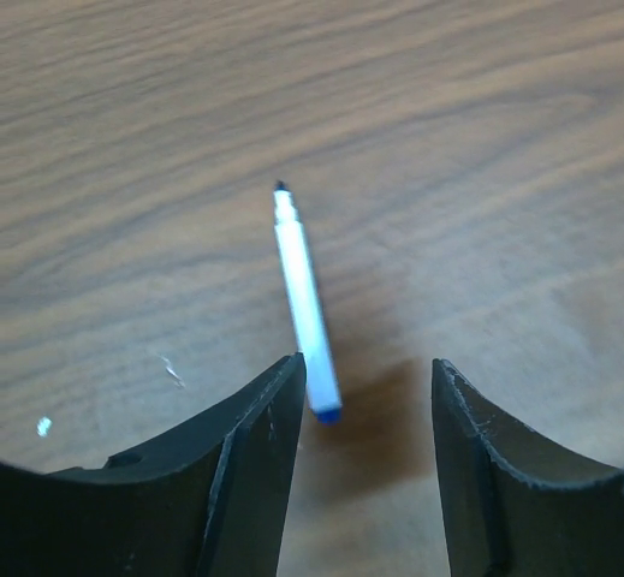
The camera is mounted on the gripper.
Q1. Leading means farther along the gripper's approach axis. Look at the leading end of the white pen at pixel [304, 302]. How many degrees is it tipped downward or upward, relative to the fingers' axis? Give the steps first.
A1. Ends: upper [279, 180]; lower [330, 423]
Axis, lower to upper (right, down, forward): x=-0.20, y=-0.97, z=0.15
Fingers: x=0.11, y=-0.74, z=0.66
Result: upward by 35 deg

